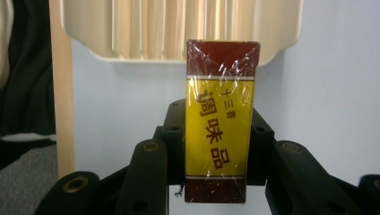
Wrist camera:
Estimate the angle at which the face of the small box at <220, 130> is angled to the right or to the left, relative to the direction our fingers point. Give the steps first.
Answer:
Normal (right, down, forward): x=-0.03, y=0.14, z=-0.99
Fingers: x=-0.01, y=-0.31, z=0.95
Result: Left by 2°.
